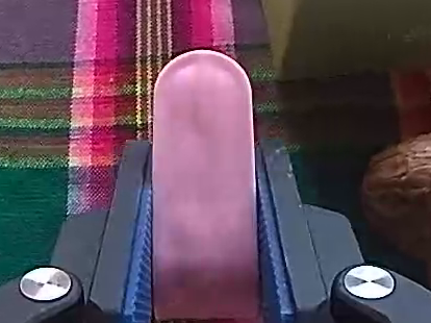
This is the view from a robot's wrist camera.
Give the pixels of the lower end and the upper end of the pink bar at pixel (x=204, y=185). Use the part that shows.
(x=206, y=318) and (x=202, y=50)
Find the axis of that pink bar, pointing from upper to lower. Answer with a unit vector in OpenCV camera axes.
(0.02, 0.97, -0.25)
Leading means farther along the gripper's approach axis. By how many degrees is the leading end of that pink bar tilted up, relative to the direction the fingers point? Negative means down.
46
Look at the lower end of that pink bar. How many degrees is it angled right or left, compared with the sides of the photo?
1° right
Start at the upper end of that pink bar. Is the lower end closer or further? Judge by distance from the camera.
closer
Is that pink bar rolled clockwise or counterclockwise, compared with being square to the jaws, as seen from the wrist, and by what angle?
1° counterclockwise
